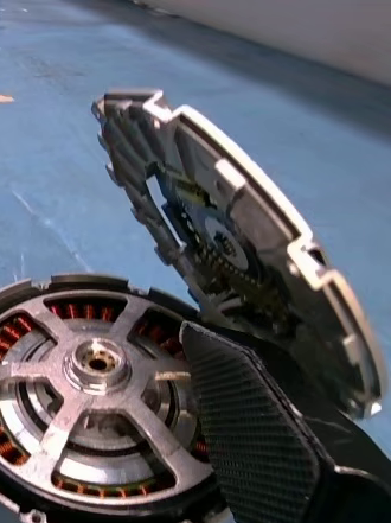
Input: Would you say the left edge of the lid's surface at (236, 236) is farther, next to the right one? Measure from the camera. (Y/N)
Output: Y
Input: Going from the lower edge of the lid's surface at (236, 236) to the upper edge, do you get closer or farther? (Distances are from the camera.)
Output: closer
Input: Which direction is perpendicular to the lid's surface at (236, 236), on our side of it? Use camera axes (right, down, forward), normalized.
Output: x=-0.80, y=0.50, z=-0.32
